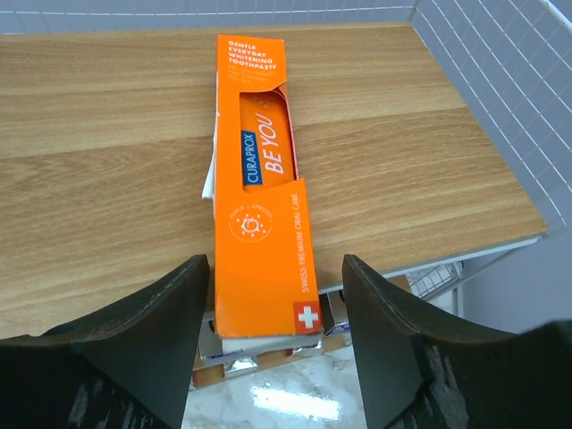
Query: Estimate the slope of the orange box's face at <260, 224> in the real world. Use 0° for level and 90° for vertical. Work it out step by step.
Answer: Normal (right, down, forward): x=0.13, y=-0.46, z=-0.88
Up: x=0.14, y=-0.49, z=-0.86
Result: 2 degrees.
